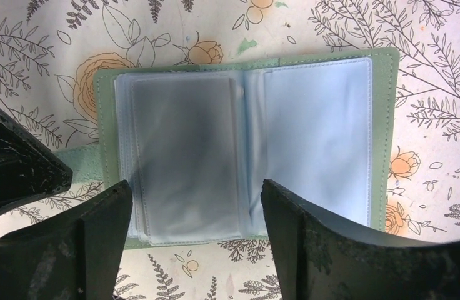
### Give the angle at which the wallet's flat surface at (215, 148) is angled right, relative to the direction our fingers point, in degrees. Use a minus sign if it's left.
6

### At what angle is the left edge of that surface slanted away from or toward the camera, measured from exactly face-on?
Toward by 7 degrees.

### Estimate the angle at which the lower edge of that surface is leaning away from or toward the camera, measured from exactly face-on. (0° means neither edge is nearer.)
Away by 8 degrees.

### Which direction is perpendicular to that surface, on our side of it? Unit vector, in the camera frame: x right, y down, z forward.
(0.18, 0.14, -0.97)

